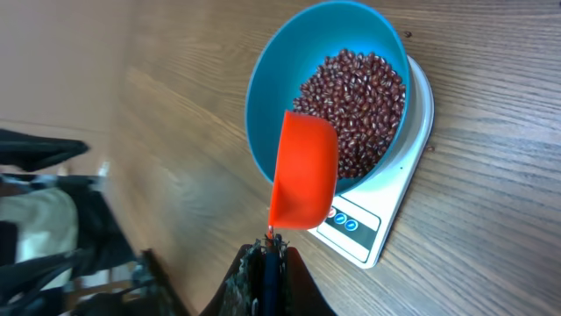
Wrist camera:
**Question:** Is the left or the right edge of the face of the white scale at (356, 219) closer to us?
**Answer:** the right edge

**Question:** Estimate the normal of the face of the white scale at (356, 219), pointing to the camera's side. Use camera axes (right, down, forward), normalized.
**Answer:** (-0.70, 0.03, -0.72)

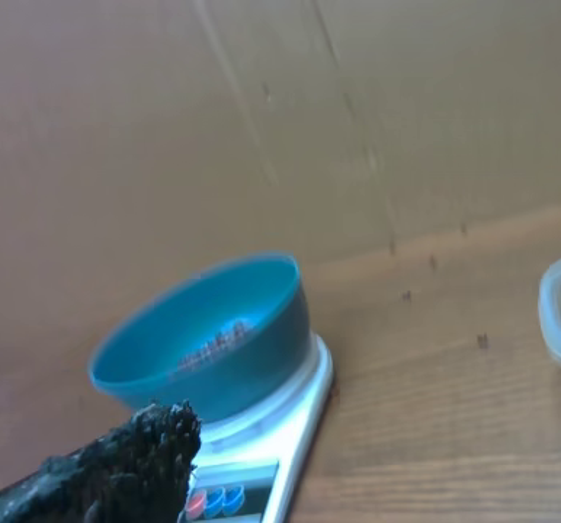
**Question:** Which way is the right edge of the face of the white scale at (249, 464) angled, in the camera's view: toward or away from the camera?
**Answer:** toward the camera

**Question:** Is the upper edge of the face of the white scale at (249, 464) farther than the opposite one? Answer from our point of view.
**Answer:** yes

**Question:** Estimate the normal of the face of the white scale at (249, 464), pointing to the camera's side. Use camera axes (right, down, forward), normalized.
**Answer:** (-0.40, -0.81, -0.42)

